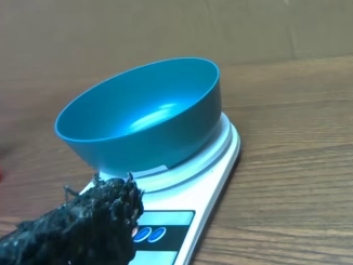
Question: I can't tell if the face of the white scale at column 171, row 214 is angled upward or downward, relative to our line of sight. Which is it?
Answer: up

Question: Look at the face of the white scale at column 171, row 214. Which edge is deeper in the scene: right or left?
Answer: left

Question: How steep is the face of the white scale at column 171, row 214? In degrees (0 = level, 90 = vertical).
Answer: 6 deg

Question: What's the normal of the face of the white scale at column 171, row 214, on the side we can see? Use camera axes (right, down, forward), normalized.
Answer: x=-0.34, y=-0.75, z=-0.56

